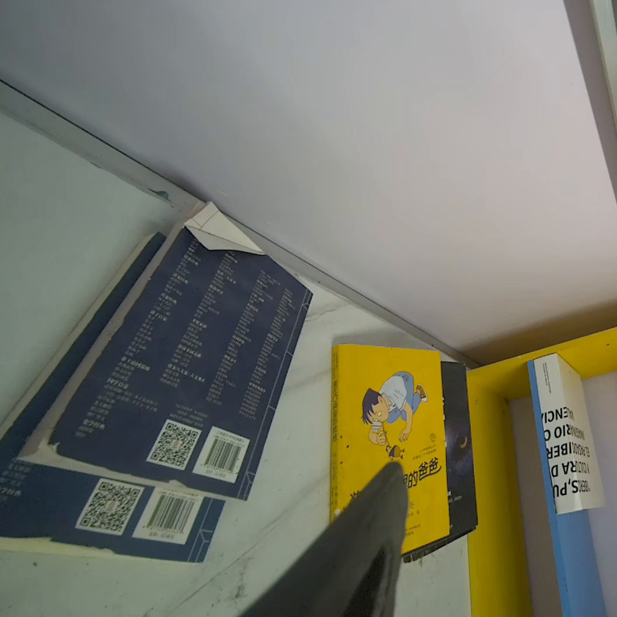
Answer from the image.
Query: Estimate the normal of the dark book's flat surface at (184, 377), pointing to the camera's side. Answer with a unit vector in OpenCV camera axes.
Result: x=0.73, y=-0.21, z=-0.65
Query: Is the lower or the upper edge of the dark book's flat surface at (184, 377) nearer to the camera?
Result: Lower
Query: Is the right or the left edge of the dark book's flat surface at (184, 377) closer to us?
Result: Left
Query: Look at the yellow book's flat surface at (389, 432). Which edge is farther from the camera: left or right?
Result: Right
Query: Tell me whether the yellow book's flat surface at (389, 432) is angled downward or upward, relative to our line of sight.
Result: Up
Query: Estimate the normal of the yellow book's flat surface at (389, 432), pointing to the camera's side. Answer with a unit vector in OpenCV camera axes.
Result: x=0.46, y=-0.30, z=-0.84
